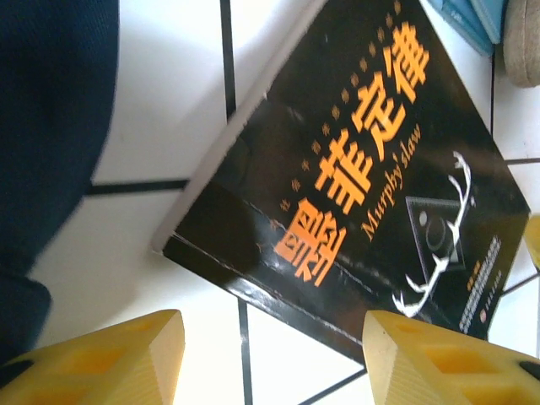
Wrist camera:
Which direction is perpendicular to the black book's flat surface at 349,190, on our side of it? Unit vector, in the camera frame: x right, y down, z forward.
(0.54, 0.08, -0.84)
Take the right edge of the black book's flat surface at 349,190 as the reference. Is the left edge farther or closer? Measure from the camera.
Closer.
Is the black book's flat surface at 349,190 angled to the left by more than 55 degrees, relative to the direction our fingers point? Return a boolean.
False
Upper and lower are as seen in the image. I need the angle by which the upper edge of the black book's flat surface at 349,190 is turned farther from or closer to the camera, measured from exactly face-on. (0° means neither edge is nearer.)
5 degrees closer.
